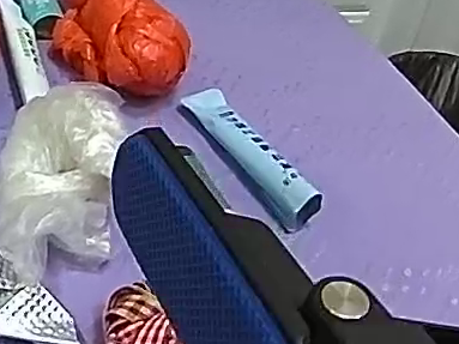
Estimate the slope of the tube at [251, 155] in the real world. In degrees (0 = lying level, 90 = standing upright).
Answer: 4 degrees
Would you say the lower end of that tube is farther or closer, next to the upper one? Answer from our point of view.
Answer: Closer
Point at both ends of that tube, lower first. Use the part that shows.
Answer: [309, 220] and [191, 91]
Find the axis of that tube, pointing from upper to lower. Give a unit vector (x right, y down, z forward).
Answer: (0.56, 0.61, -0.56)
